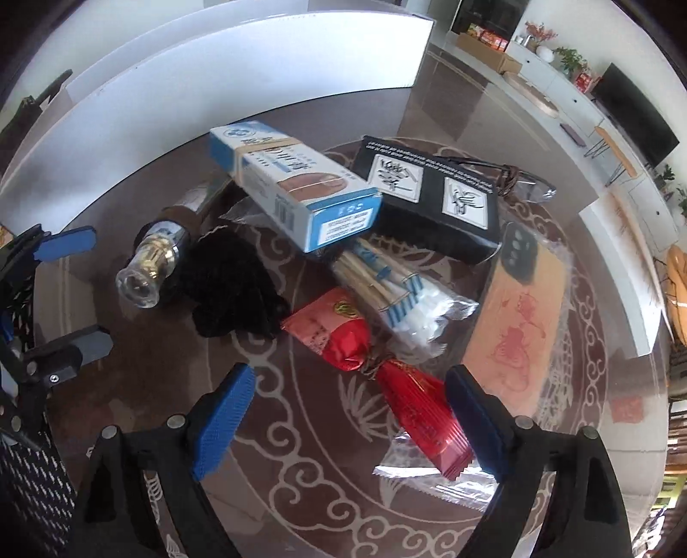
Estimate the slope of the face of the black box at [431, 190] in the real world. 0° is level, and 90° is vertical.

1°

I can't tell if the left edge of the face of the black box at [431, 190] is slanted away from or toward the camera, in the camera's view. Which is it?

Toward

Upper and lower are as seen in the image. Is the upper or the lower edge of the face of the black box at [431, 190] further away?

Upper

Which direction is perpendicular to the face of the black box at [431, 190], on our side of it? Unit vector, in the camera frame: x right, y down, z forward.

[0.09, -0.34, -0.94]

